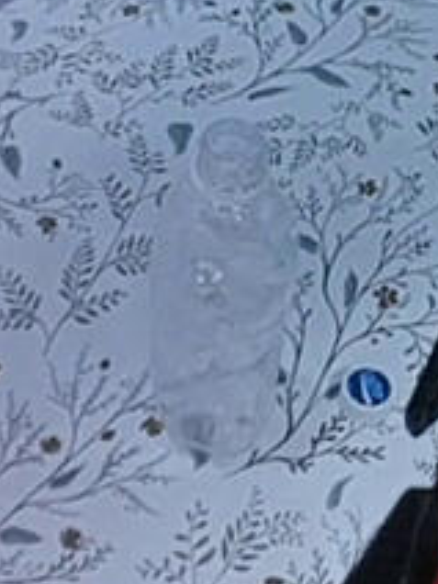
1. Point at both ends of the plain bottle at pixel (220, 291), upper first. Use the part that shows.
(226, 119) and (223, 464)
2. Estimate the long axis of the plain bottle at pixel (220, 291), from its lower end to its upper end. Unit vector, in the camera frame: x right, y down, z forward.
x=0.02, y=-0.80, z=0.60
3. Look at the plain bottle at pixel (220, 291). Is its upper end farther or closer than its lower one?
farther
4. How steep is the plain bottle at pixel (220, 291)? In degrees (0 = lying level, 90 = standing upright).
0°
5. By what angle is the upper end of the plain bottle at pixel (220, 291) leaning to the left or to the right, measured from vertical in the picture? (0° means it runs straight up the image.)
to the right by 1°
